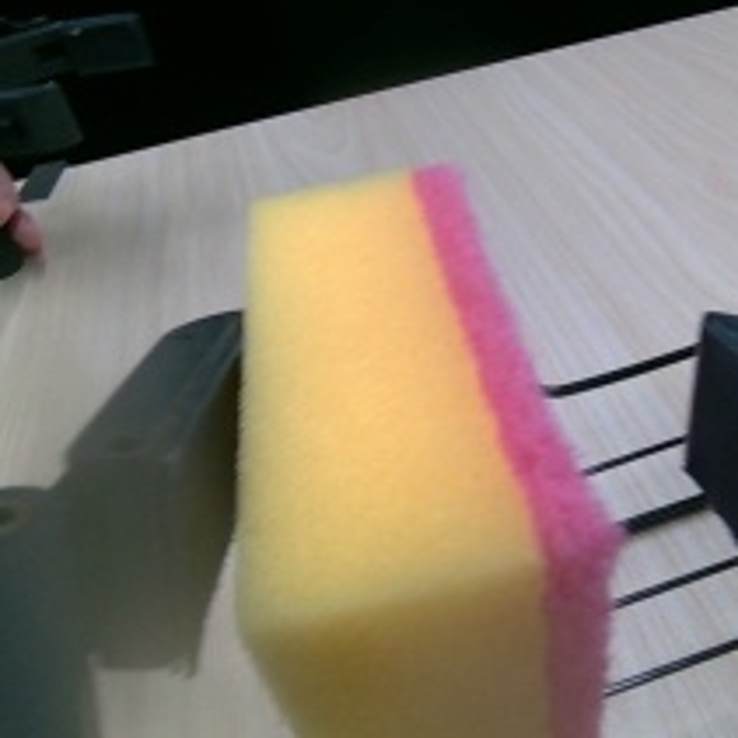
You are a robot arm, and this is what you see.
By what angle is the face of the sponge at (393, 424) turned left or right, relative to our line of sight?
12 degrees left
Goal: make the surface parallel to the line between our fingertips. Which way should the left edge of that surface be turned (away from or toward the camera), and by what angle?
Turn it 9 degrees toward the camera
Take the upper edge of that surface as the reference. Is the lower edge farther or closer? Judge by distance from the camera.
Closer
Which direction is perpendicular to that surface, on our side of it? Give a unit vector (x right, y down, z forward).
[-0.17, -0.73, -0.66]
